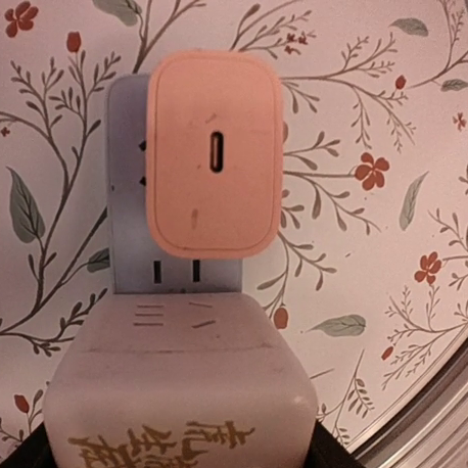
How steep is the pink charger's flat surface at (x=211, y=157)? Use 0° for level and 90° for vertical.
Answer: 1 degree
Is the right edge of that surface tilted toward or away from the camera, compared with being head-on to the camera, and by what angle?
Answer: 7 degrees away from the camera
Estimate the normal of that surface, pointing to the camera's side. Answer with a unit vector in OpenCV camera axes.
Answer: (0.19, 0.17, -0.97)
